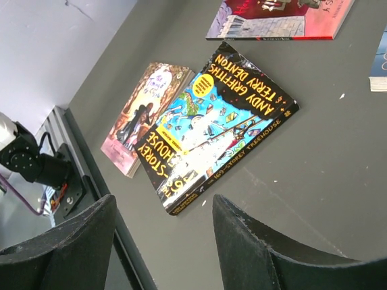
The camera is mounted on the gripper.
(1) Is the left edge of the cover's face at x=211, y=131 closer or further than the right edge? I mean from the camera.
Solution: further
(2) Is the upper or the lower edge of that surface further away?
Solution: the upper edge
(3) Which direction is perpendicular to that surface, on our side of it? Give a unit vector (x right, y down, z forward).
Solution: [-0.53, -0.29, -0.80]
